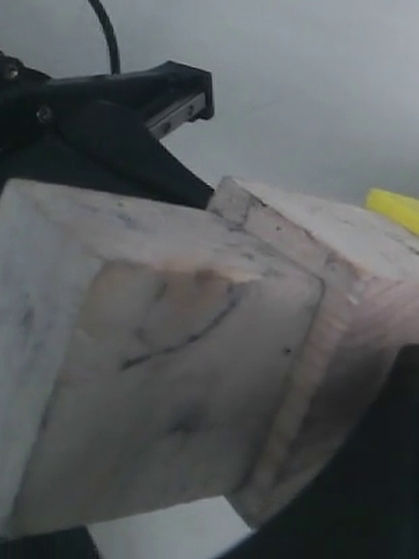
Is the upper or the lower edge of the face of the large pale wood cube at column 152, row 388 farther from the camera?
lower
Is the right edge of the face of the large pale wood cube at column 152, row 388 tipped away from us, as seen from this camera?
yes
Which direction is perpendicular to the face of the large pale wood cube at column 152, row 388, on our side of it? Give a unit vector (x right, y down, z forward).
x=0.47, y=0.44, z=-0.77
